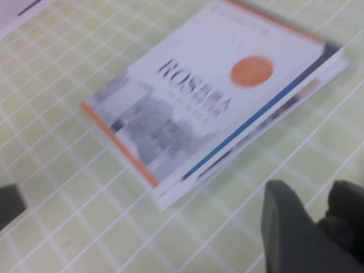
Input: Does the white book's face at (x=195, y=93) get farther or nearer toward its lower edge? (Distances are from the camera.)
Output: nearer
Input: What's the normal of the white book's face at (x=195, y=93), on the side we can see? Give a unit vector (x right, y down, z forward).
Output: [-0.25, -0.56, -0.79]
